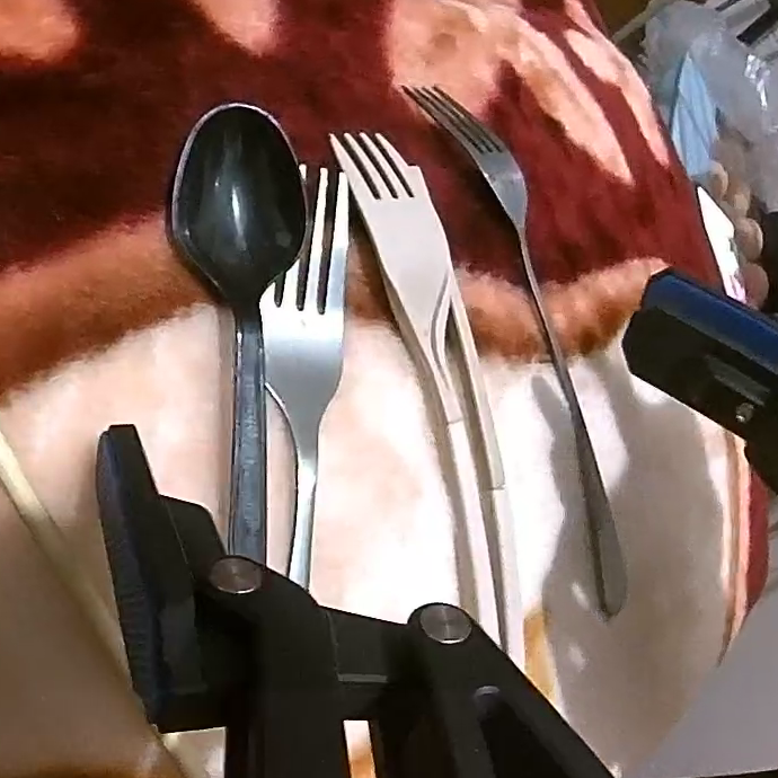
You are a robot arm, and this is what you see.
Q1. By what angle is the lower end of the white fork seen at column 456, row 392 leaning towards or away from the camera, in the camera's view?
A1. Away from the camera by 8°.

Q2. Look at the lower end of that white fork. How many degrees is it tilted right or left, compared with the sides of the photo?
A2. Right by 15°.

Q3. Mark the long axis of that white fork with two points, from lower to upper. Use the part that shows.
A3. column 507, row 671 and column 362, row 122

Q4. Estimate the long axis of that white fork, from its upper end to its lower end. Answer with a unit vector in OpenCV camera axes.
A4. (0.30, 0.95, 0.08)

